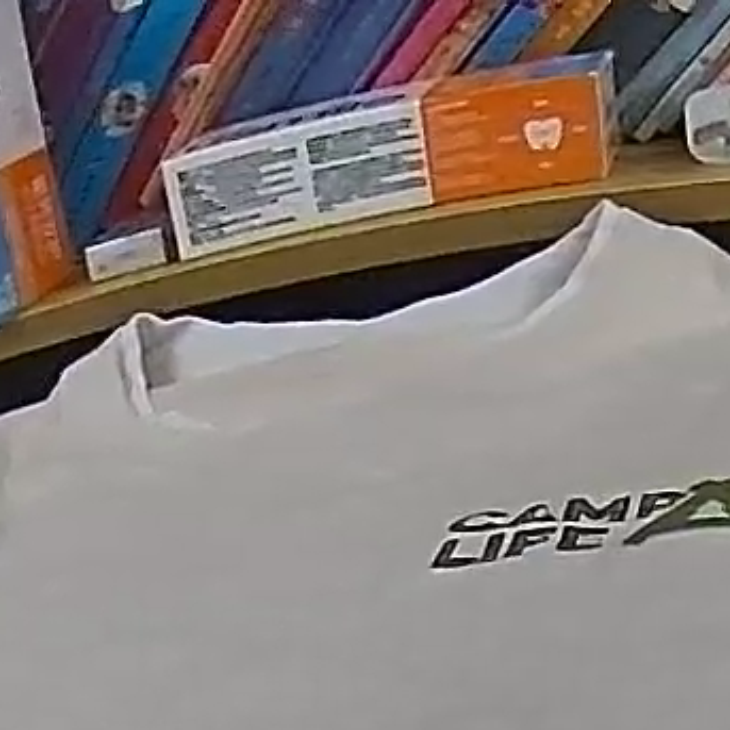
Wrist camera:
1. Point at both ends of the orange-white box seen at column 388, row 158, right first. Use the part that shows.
column 611, row 120 and column 168, row 213
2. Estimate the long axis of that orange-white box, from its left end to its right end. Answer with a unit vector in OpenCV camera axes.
[0.96, -0.16, -0.24]
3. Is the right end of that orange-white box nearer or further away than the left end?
nearer
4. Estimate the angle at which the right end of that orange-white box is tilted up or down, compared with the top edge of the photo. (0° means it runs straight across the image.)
up by 12 degrees
